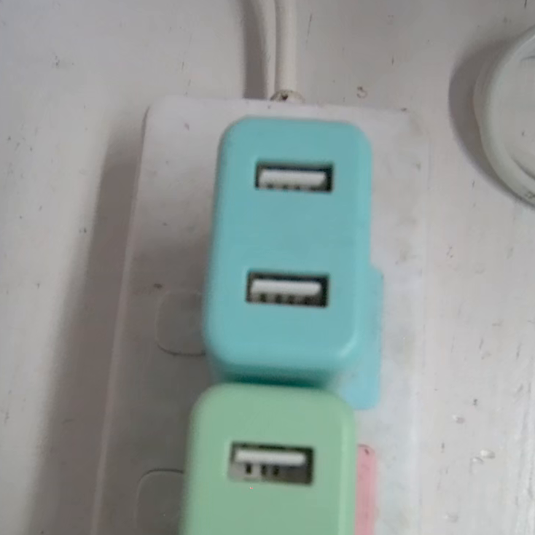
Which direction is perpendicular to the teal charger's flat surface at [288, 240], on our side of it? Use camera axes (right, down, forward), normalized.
x=0.00, y=-0.38, z=-0.92
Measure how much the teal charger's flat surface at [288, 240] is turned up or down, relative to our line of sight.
25° up
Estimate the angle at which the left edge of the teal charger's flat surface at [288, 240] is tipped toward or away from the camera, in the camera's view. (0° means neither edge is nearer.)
3° toward
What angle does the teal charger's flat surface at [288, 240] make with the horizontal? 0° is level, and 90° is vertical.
2°
